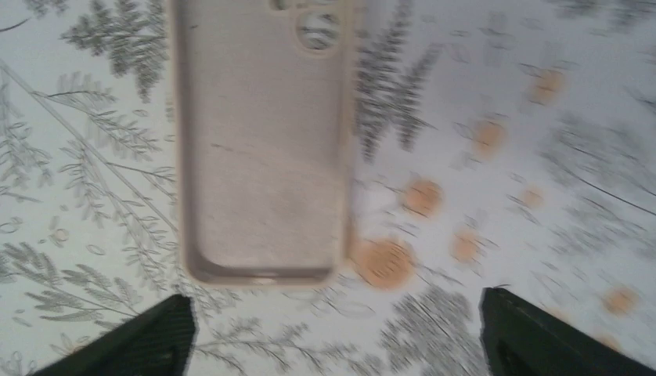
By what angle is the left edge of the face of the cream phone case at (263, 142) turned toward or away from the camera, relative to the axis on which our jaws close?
6 degrees toward
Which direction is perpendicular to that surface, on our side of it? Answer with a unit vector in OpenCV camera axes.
x=0.06, y=0.24, z=-0.97
